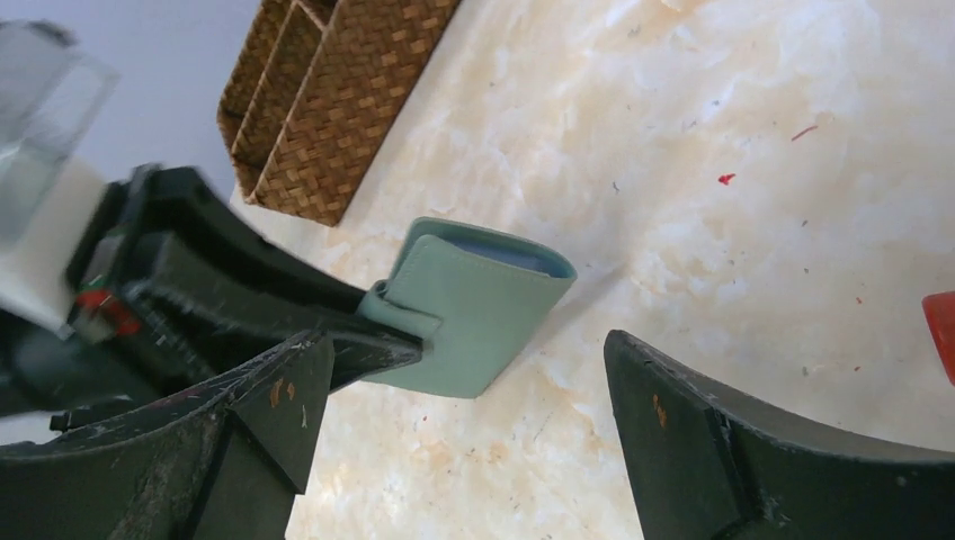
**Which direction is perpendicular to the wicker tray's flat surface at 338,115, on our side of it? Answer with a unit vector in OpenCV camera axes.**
x=0.47, y=0.62, z=-0.63

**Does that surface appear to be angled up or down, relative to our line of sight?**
Down

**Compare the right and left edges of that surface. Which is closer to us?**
Left

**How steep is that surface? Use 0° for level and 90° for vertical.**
89°

